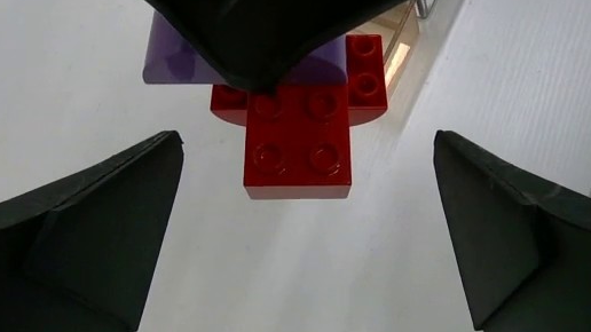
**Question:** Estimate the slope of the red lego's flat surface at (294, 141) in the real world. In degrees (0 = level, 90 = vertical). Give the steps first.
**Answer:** Normal (right, down, forward): (-0.12, -0.01, -0.99)
Up: (-0.35, -0.09, -0.93)
Result: 14 degrees

